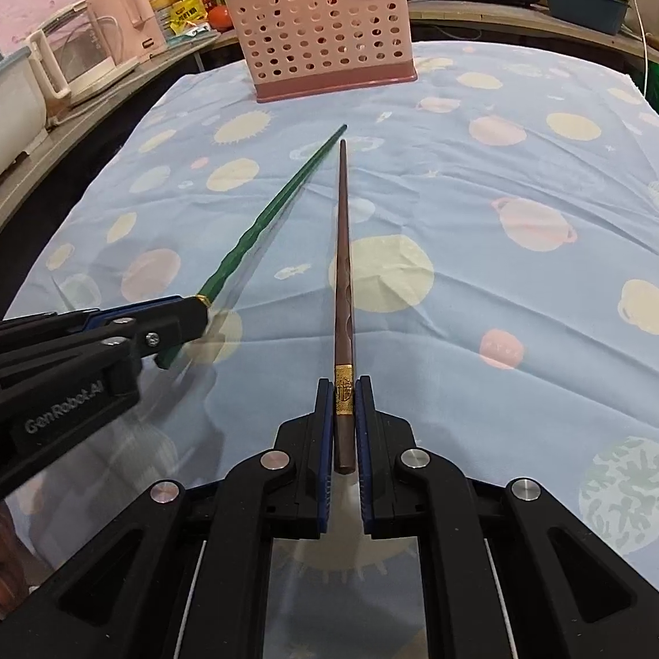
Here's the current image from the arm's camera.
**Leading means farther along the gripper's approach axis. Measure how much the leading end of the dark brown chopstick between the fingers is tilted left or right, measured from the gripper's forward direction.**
Left by 1°.

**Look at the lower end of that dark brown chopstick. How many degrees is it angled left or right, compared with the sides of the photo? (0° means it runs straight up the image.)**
0°.

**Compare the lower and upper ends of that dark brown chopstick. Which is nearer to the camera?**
The lower end.

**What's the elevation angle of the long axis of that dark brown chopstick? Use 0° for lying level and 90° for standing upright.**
8°.

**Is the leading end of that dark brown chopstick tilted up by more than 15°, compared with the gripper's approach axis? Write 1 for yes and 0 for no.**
1

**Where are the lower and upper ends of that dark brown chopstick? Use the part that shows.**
<345, 474> and <343, 140>

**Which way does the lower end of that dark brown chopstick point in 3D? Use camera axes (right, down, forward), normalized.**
[-0.02, 0.77, -0.64]

